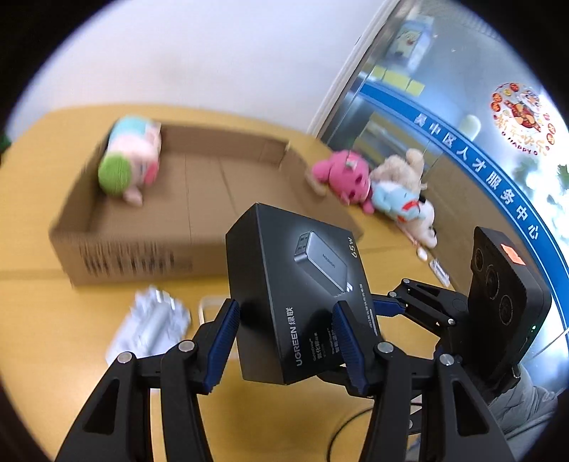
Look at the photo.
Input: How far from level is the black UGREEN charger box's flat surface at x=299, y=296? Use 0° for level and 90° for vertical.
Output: 16 degrees
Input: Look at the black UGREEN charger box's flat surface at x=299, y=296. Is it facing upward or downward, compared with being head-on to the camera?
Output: upward
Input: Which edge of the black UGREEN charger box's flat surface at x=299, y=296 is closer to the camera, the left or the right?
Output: the left edge
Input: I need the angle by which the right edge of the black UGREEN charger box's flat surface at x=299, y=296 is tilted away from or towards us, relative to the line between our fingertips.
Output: 34 degrees away from us
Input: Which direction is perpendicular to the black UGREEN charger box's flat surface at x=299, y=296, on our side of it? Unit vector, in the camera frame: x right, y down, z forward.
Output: x=0.56, y=-0.46, z=-0.69
